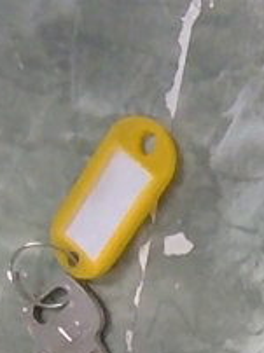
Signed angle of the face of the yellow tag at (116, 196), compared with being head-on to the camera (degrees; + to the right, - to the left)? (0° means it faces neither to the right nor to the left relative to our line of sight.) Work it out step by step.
Normal (right, down, forward): [-0.62, -0.20, -0.76]
Result: -40
